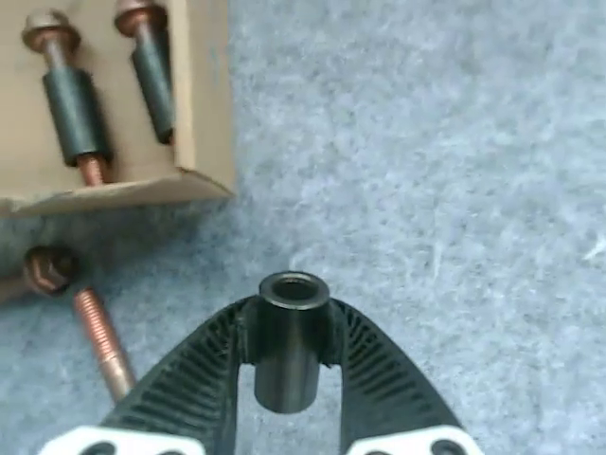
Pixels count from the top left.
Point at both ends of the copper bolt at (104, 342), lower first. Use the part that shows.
(129, 395) and (79, 290)

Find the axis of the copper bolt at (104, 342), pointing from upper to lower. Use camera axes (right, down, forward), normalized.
[0.49, 0.86, -0.14]

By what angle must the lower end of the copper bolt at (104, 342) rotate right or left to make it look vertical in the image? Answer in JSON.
{"turn": "left", "degrees": 26}

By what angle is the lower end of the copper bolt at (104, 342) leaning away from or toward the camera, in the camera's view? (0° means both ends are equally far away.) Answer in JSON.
{"direction": "toward", "degrees": 7}

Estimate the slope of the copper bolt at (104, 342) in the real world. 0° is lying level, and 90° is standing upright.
2 degrees

